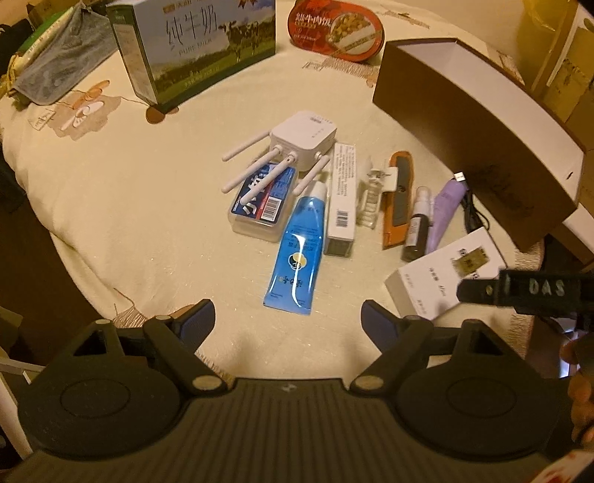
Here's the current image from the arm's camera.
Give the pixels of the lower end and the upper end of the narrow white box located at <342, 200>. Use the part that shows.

<339, 256> and <344, 143>

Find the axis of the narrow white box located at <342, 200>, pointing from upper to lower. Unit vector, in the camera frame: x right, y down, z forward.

x=-0.13, y=0.90, z=-0.42

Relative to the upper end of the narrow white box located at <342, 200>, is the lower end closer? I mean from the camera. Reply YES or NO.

YES

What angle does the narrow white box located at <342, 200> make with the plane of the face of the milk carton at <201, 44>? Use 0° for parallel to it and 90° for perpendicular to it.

33°

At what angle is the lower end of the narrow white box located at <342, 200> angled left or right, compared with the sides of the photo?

3° left

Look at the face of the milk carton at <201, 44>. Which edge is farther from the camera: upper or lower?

The lower edge

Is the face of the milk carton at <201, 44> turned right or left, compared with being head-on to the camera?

Right

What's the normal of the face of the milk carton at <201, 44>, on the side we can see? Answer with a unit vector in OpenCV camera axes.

x=0.76, y=0.59, z=-0.26

